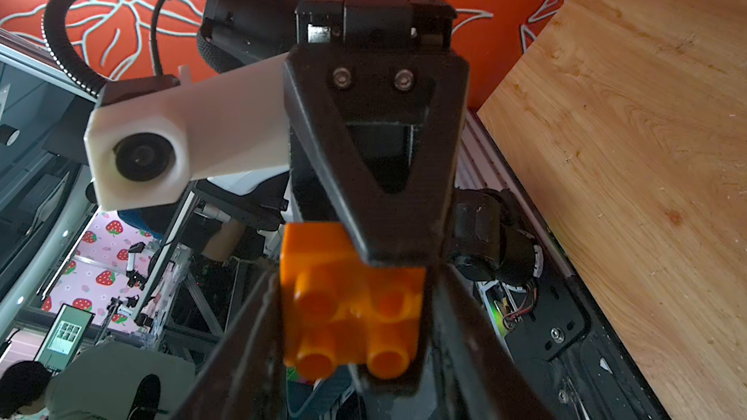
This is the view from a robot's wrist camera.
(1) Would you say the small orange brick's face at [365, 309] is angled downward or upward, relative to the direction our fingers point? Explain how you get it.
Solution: Normal (right, down, forward): [0.07, 0.36, -0.93]
Fingers: [-0.03, -0.71, 0.70]
Result: up
